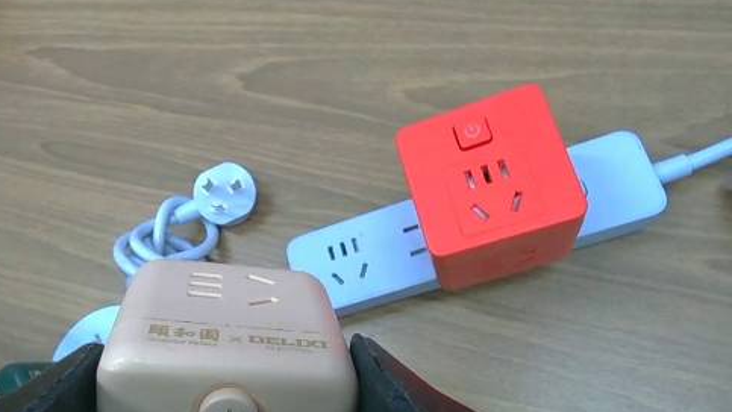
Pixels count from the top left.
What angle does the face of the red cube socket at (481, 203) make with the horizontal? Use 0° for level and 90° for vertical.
1°
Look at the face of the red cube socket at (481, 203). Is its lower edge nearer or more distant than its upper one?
nearer
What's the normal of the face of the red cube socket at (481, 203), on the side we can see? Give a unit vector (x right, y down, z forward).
(-0.19, -0.34, -0.92)
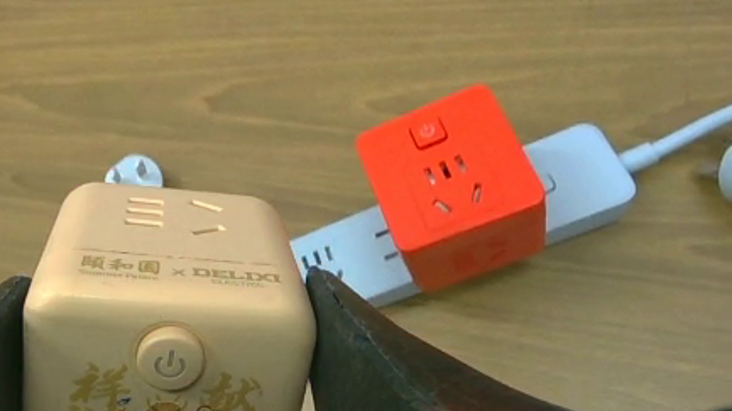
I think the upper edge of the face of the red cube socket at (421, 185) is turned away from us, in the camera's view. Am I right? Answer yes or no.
yes
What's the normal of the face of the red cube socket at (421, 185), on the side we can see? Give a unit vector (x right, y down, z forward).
(-0.20, -0.37, -0.91)
